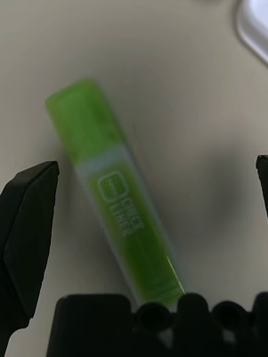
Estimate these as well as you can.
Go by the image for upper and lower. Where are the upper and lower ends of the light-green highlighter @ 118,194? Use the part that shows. 72,83 and 167,311
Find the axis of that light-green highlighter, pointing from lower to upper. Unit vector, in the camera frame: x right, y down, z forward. x=-0.39, y=-0.92, z=0.09
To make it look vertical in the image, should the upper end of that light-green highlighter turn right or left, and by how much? Turn it right by 23 degrees
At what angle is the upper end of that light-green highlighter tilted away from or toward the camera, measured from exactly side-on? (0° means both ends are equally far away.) Away from the camera by 4 degrees
